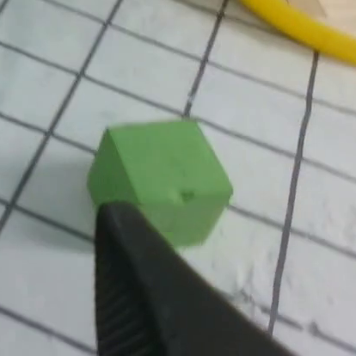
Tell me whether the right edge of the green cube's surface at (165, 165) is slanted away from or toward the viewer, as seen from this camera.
Away from the viewer
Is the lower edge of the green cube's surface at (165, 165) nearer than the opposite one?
Yes
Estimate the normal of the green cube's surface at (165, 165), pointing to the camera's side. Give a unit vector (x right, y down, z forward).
[0.27, -0.60, -0.75]
